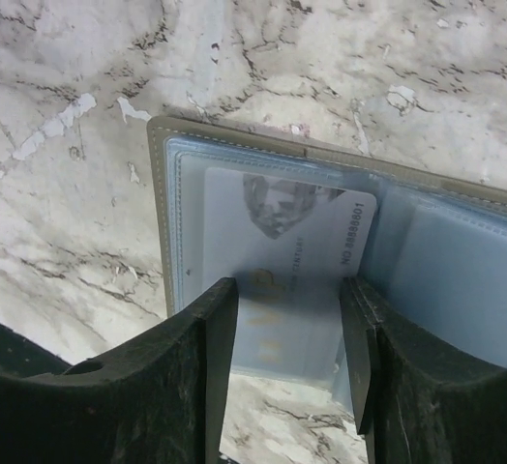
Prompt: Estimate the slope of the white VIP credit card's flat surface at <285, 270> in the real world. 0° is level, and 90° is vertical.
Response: 14°

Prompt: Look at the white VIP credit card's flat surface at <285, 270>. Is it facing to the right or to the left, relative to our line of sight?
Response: left

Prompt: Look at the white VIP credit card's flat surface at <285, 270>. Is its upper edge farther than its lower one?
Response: nope

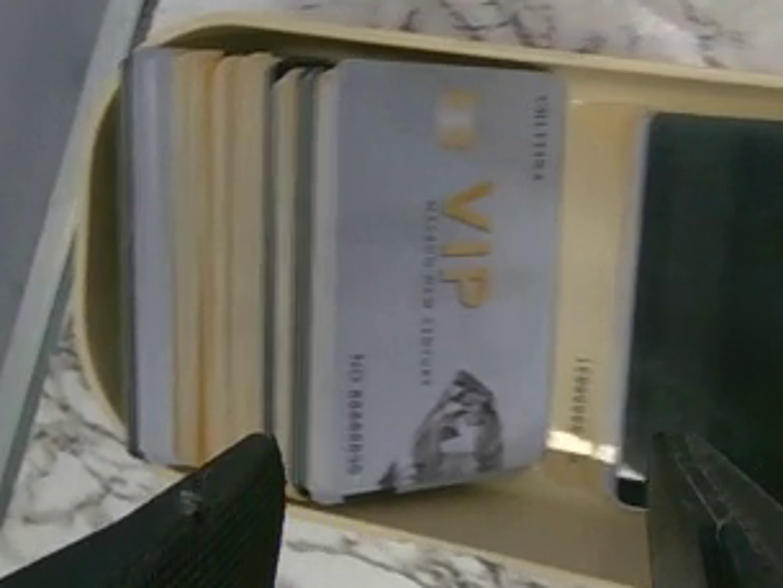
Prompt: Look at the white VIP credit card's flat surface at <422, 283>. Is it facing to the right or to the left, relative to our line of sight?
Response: right

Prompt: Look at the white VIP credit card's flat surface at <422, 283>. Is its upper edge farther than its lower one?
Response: nope

